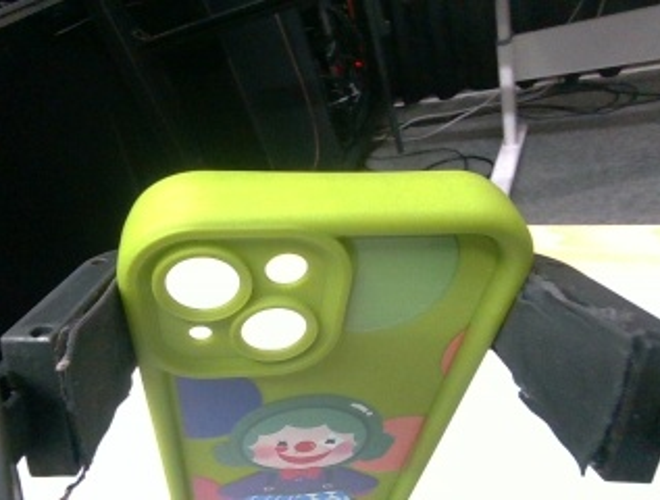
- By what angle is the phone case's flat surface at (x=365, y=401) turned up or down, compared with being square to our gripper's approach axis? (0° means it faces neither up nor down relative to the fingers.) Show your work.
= Normal (right, down, forward): (0.17, 0.57, -0.80)
Fingers: (-0.12, -0.31, 0.94)
Result: down by 17°
